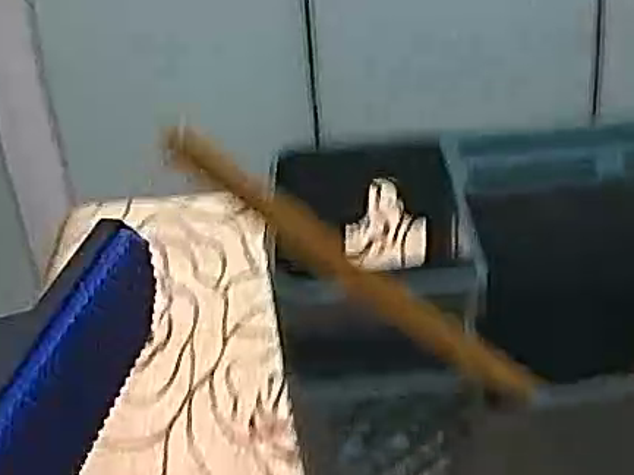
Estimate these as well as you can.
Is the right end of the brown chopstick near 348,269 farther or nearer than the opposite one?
farther

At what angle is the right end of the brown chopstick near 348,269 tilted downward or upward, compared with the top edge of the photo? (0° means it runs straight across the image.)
down by 37°

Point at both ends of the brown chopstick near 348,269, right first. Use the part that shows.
532,399 and 171,129

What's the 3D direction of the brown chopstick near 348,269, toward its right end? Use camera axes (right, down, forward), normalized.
(0.58, 0.46, 0.67)

